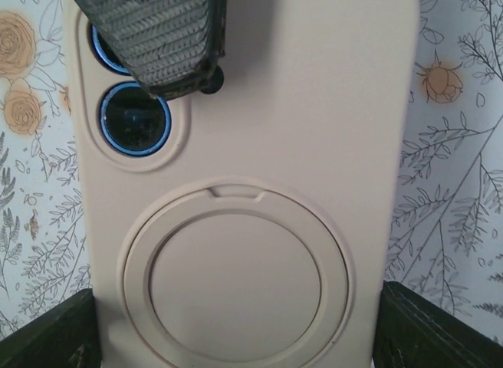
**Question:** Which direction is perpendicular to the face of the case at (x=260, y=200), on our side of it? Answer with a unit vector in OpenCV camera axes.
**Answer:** x=0.02, y=0.22, z=-0.98

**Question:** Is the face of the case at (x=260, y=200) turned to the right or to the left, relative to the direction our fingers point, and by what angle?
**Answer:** 0°

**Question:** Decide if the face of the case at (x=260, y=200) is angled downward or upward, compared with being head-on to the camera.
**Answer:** downward

